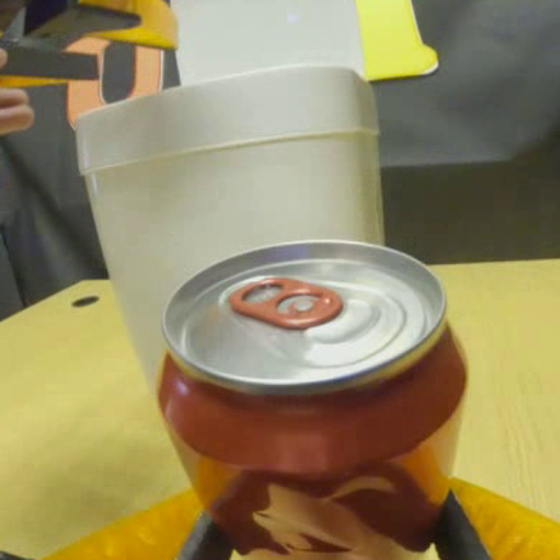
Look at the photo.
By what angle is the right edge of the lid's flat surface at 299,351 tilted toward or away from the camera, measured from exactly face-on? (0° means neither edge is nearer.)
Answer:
10 degrees toward
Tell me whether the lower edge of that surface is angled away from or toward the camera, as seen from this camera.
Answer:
Toward
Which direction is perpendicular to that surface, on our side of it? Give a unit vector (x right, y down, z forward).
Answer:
(-0.15, -0.81, -0.57)
